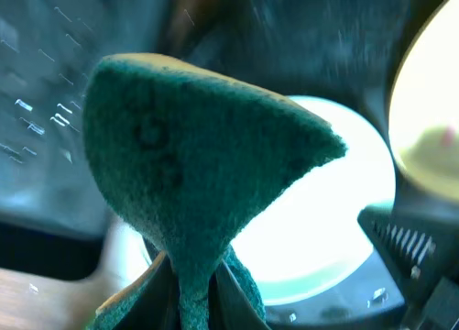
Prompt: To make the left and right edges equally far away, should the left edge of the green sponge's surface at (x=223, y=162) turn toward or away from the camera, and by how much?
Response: turn it away from the camera by 8°

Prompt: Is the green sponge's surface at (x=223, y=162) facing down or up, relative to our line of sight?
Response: down

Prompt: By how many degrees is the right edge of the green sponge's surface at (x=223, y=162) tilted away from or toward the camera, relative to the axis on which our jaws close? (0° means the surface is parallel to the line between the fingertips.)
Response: away by 3°

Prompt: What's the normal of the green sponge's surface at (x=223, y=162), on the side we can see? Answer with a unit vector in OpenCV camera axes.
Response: (0.16, 0.25, -0.95)

